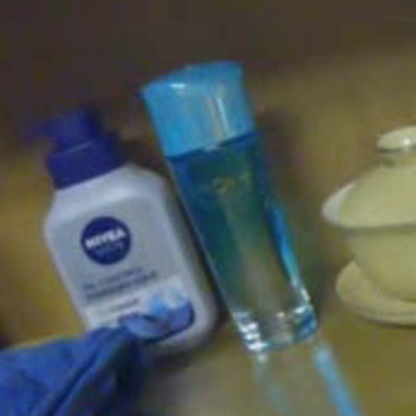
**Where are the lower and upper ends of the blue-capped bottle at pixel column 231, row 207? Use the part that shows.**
column 288, row 344 and column 183, row 68

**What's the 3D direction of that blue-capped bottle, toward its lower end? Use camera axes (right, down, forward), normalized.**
(0.34, 0.90, 0.28)

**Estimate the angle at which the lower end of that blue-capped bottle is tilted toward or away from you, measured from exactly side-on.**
18 degrees away from me

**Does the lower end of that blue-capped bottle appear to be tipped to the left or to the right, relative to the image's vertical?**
to the right

